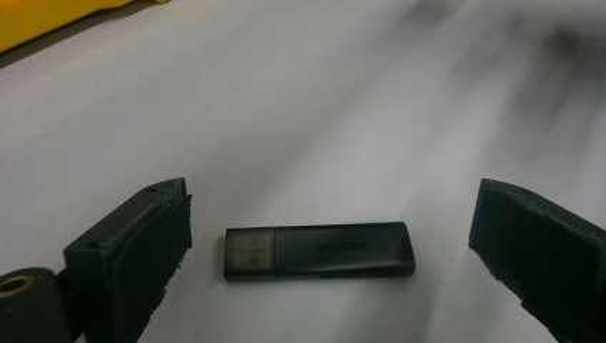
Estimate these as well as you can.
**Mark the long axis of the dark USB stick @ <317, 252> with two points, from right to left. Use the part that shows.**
<413, 250> and <224, 253>

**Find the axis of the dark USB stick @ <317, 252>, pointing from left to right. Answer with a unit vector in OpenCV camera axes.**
(1.00, 0.00, 0.06)

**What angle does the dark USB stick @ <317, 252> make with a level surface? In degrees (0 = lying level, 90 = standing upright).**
3°

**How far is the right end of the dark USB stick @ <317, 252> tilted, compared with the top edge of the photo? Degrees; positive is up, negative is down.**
1

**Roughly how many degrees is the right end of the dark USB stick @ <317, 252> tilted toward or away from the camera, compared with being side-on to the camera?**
7° away from the camera

